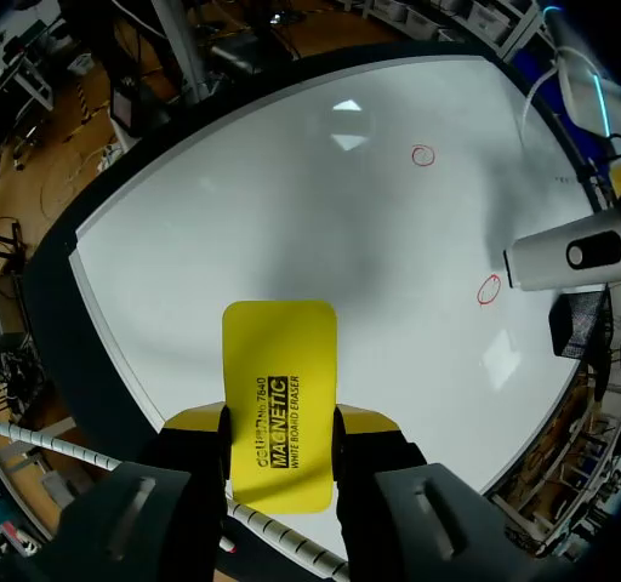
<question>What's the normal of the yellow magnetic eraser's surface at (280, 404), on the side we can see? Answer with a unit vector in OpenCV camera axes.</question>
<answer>[0.10, -0.16, -0.98]</answer>
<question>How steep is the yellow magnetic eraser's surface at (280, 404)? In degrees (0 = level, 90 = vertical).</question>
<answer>5 degrees</answer>
